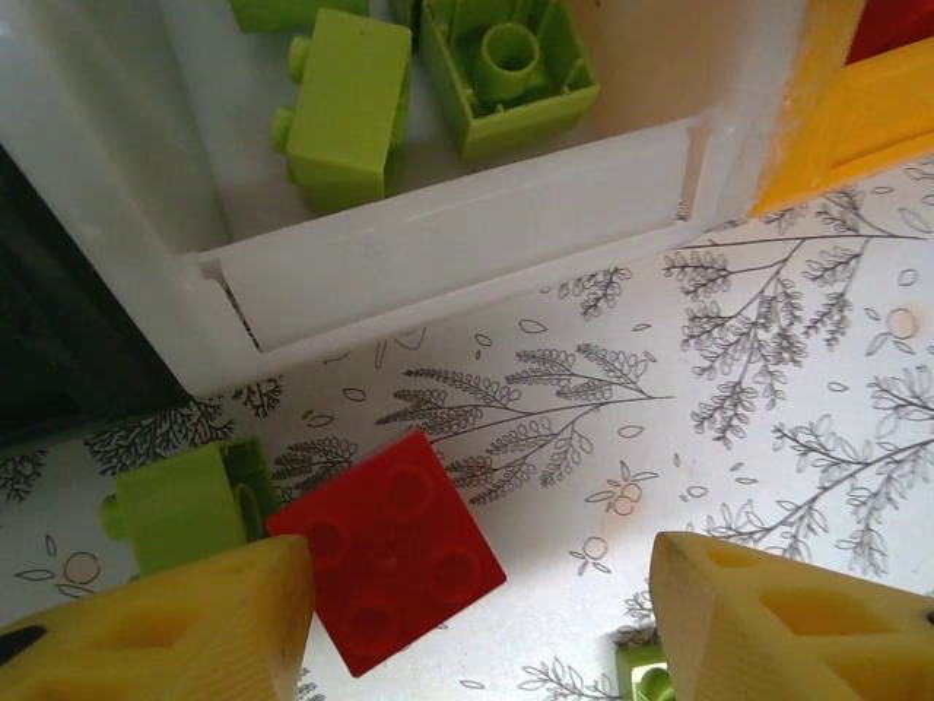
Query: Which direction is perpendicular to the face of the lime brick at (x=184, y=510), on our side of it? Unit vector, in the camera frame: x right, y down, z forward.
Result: x=0.11, y=-0.12, z=-0.99
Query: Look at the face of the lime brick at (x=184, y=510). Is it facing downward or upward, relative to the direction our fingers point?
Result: Upward
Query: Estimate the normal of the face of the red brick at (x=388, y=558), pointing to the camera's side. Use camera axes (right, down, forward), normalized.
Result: x=0.10, y=-0.12, z=-0.99
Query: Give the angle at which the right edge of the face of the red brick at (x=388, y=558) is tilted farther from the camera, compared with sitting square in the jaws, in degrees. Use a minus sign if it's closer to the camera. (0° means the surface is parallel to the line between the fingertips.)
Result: 7
